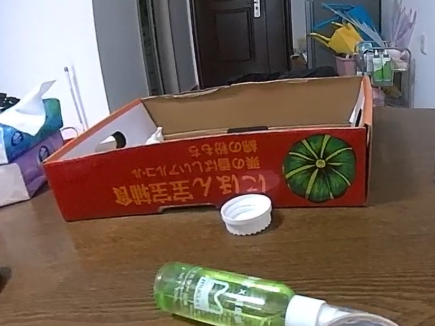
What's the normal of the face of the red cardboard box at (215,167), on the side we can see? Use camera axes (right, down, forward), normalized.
[-0.30, 0.43, -0.85]
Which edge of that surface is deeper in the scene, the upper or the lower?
lower
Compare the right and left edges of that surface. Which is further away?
left
